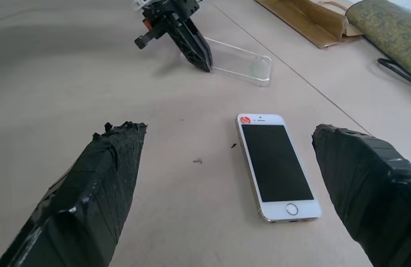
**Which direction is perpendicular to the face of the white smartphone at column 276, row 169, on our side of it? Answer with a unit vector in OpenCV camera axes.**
[0.16, -0.62, -0.77]

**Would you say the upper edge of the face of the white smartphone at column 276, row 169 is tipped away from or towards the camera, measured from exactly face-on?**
away from the camera

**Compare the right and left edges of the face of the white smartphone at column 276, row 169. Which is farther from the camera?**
the right edge

